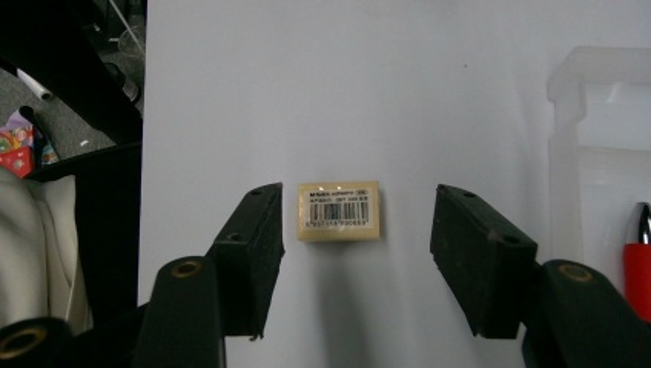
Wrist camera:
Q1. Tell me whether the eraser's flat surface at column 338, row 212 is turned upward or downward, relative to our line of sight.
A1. up

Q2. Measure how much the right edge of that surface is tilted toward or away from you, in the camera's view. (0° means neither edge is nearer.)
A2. toward by 5°

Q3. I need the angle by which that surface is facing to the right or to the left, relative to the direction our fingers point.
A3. left by 9°

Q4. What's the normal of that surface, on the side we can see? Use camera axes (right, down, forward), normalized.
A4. x=-0.12, y=-0.23, z=-0.97

